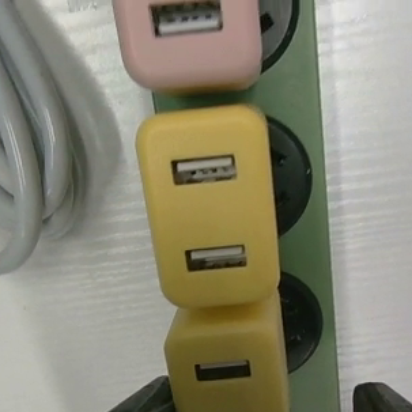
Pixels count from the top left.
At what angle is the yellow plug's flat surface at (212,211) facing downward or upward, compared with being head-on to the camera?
10° down
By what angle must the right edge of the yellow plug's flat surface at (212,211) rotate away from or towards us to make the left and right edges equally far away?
Turn it 4° away from us
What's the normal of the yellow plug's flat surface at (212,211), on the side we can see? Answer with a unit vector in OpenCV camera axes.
(-0.09, 0.16, -0.98)
